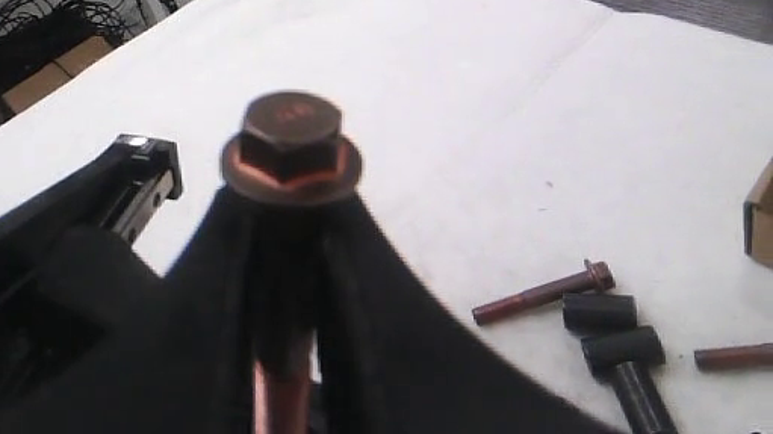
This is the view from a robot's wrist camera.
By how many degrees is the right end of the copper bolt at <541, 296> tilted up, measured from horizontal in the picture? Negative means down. 19
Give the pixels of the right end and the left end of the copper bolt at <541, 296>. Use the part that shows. <610, 272> and <474, 319>
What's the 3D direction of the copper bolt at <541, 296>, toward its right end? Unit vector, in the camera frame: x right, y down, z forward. [0.92, -0.36, -0.16]
